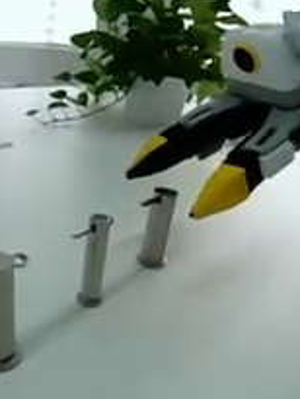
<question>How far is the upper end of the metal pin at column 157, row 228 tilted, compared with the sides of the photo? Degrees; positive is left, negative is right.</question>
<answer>-11</answer>
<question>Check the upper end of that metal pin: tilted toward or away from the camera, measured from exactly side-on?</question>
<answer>toward the camera</answer>
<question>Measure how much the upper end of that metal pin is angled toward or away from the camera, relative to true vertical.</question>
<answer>1° toward the camera</answer>
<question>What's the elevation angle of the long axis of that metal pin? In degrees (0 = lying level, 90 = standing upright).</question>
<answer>88°</answer>
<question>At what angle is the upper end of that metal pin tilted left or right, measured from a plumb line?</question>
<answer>2° left</answer>
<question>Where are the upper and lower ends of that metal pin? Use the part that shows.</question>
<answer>column 165, row 187 and column 150, row 268</answer>
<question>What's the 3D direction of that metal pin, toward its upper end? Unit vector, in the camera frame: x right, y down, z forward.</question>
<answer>x=0.16, y=-0.92, z=-0.36</answer>
